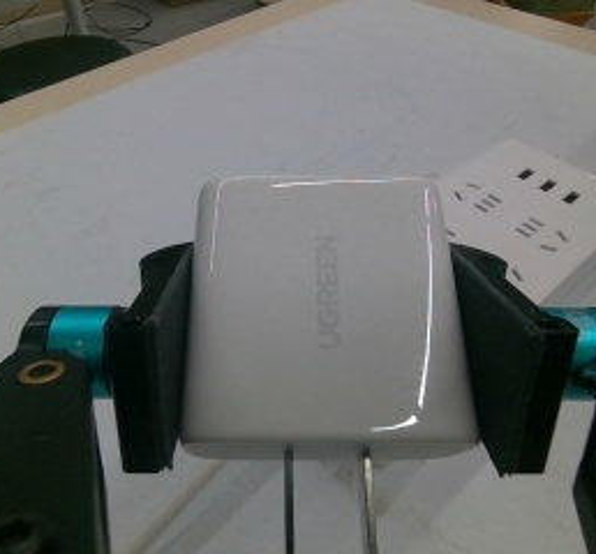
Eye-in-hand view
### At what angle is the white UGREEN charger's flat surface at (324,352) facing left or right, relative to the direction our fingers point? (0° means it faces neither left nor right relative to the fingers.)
Left by 4 degrees

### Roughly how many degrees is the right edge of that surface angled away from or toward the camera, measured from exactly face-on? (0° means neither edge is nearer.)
Away by 3 degrees

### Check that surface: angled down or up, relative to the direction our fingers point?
Up

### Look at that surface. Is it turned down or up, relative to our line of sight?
Up

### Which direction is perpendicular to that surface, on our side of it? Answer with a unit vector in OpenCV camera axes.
[0.00, -0.40, -0.91]

